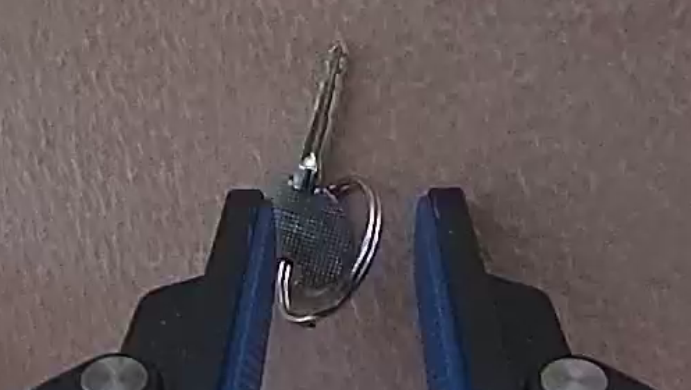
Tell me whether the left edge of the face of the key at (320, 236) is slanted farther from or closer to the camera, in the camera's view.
Farther.
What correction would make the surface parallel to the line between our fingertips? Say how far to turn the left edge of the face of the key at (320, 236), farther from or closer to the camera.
Turn it 21 deg closer to the camera.
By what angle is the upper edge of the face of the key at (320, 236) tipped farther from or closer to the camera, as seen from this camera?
6 deg closer.
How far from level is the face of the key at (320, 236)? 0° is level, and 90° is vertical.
10 deg.
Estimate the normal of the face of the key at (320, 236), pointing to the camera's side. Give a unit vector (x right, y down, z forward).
x=-0.35, y=0.05, z=-0.94
